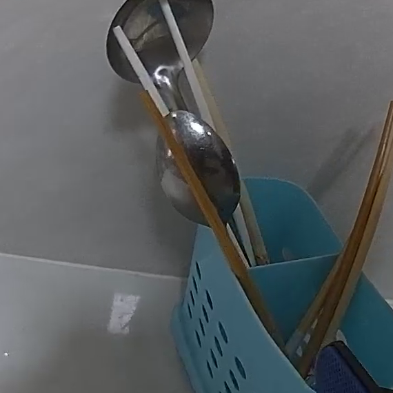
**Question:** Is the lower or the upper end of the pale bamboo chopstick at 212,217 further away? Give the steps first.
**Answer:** Ends: upper 142,91; lower 278,345
Axis, lower to upper (right, down, forward): (-0.47, -0.85, -0.23)
Result: lower

